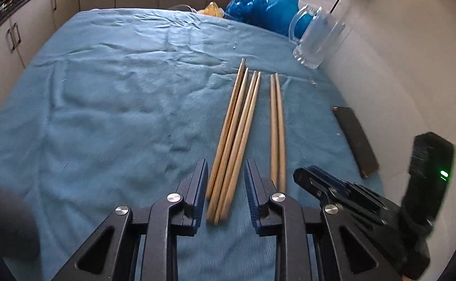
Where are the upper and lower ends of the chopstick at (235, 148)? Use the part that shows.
(255, 70) and (214, 224)
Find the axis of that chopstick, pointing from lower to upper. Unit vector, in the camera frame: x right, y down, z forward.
[0.25, -0.80, 0.55]
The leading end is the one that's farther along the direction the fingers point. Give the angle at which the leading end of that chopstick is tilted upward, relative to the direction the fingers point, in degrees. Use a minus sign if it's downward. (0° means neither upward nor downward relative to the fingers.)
34
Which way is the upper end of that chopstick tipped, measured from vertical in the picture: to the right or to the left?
To the right
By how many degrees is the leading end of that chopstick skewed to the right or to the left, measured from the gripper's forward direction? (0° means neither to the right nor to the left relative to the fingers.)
18 deg to the right
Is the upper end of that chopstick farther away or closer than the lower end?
Farther away
